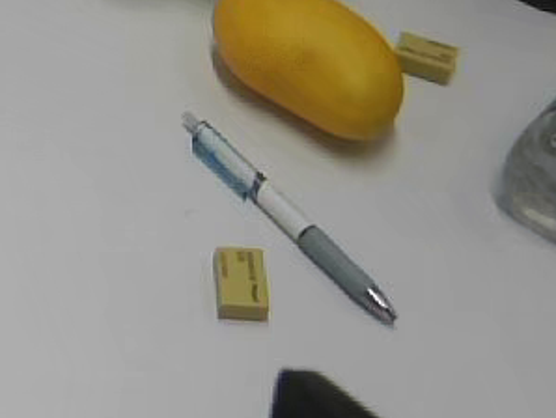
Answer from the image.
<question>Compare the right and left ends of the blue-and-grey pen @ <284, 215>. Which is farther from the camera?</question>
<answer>The left end.</answer>
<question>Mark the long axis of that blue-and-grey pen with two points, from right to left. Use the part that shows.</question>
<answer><397, 319> and <180, 118></answer>
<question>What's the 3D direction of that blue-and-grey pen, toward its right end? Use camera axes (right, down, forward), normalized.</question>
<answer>(0.66, 0.64, -0.39)</answer>
